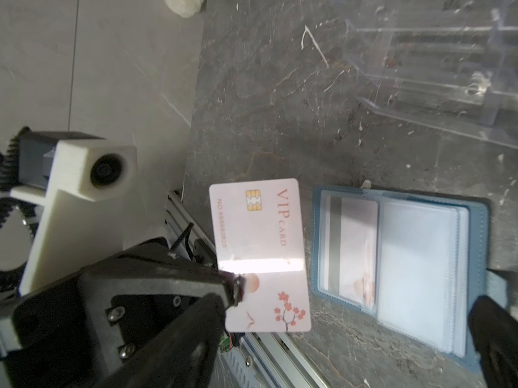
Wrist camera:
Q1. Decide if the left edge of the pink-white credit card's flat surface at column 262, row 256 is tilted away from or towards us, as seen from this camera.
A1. away

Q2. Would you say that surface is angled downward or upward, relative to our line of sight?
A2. down

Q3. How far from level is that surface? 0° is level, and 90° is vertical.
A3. 36 deg

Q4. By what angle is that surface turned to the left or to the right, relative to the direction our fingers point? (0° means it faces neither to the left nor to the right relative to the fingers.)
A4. 7 deg left

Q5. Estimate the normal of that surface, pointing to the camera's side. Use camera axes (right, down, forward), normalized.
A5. (-0.42, 0.20, -0.89)

